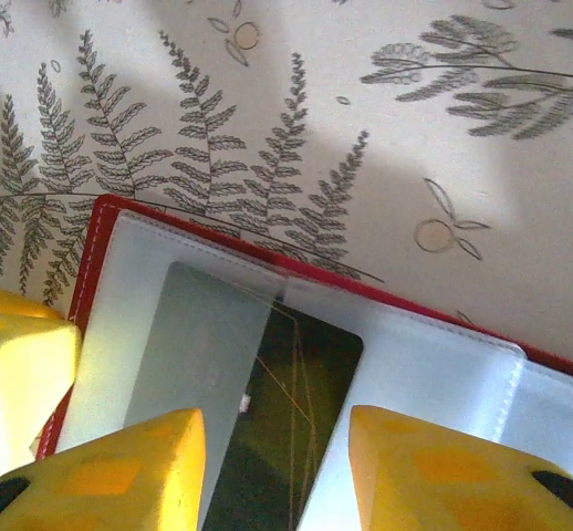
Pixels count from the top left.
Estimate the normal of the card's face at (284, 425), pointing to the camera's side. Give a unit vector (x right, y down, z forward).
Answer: x=-0.35, y=0.03, z=-0.94
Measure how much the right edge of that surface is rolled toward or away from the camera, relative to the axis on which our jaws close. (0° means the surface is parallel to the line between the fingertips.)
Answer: toward by 22°
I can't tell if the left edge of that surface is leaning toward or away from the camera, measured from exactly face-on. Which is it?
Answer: away
